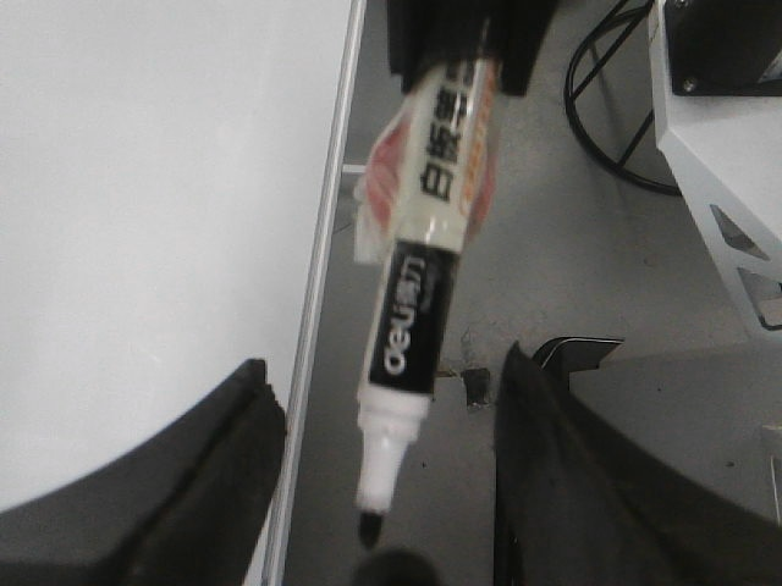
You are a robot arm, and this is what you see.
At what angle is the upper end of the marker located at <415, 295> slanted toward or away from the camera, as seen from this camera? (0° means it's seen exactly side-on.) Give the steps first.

Ends: upper <468, 55>; lower <360, 544>
Axis, lower to upper (right, down, forward): [0.22, -0.98, 0.02]
Result: away from the camera by 2°

